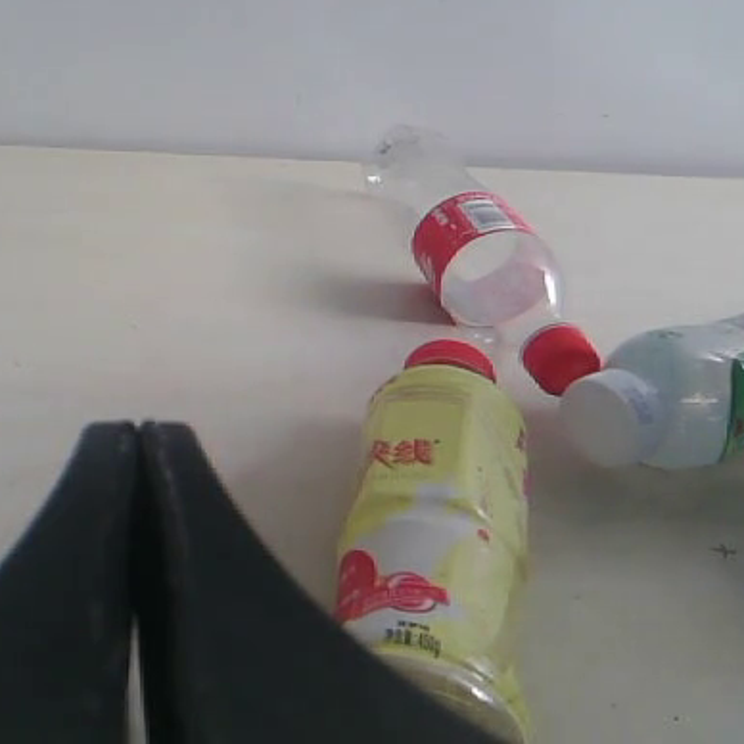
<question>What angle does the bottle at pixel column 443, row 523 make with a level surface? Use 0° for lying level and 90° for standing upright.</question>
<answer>1 deg</answer>
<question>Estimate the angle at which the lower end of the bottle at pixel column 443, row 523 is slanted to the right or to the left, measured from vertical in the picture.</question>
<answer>5 deg to the left</answer>
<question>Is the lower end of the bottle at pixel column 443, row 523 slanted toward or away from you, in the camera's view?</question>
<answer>toward me</answer>
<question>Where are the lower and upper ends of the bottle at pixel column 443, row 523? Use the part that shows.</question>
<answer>column 427, row 724 and column 458, row 341</answer>
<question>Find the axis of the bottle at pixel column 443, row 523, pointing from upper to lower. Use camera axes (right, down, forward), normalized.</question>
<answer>(-0.13, 0.56, -0.82)</answer>
